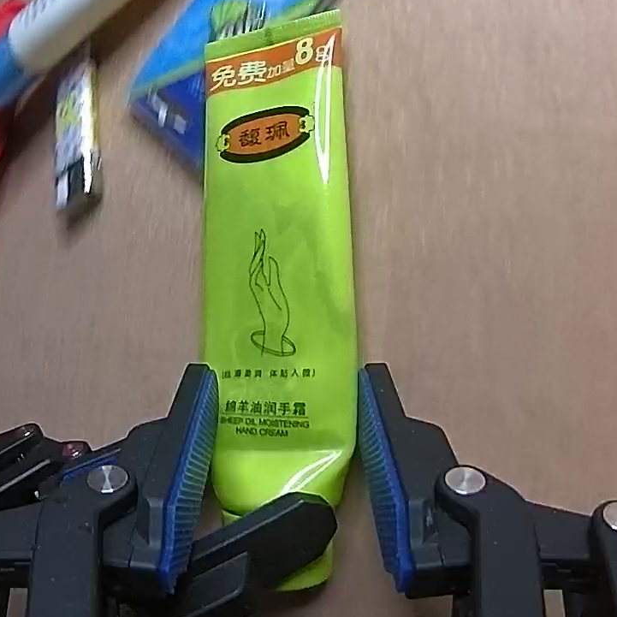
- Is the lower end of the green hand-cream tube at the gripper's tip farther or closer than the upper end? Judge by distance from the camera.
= Closer.
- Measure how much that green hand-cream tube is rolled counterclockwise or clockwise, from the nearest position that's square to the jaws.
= 4 deg CCW.
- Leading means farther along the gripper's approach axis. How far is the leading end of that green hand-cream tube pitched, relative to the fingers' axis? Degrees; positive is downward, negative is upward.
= -58
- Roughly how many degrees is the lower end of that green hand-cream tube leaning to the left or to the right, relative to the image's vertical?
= 3 deg right.
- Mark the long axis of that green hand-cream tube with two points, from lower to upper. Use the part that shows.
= <288, 521> and <263, 11>
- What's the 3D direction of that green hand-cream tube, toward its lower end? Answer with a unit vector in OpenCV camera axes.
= (0.06, 0.98, -0.17)
